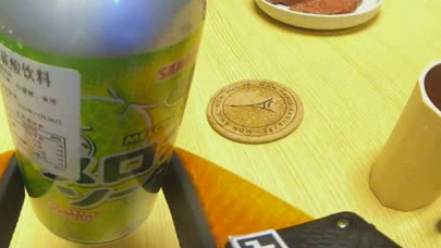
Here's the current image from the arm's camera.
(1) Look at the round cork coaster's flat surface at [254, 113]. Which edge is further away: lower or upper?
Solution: the upper edge
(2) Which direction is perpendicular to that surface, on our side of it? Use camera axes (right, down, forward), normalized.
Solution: [0.03, -0.66, -0.75]
